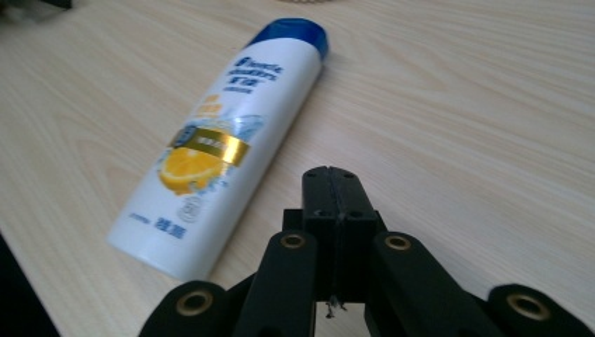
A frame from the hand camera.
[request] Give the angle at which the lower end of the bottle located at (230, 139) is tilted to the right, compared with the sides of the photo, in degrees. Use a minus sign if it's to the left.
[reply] -32
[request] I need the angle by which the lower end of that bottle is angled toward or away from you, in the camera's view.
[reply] 26° toward
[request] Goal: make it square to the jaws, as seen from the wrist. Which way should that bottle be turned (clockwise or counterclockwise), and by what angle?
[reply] turn it 31° CCW
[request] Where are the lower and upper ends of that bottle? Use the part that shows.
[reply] (153, 266) and (306, 16)
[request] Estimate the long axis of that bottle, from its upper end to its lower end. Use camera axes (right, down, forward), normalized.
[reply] [-0.40, 0.83, -0.38]
